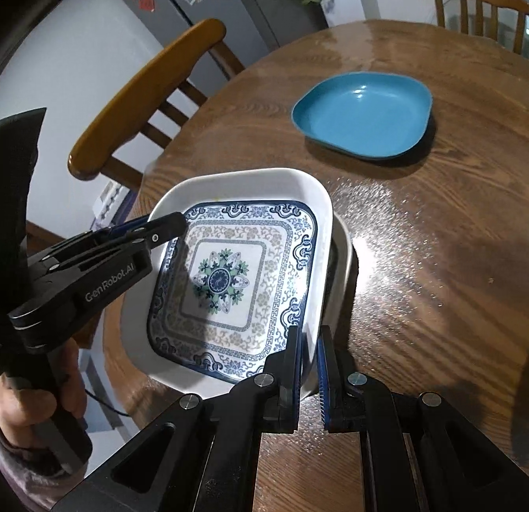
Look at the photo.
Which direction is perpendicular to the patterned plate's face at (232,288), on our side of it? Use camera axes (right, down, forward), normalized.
[-0.33, -0.33, -0.89]
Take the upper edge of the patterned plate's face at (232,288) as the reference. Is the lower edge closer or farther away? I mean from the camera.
Closer
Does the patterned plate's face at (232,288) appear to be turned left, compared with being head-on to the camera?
Yep
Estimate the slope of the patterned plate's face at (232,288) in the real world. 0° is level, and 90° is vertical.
7°
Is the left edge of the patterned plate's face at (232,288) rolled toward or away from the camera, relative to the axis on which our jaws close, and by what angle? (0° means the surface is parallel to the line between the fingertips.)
Away by 10°
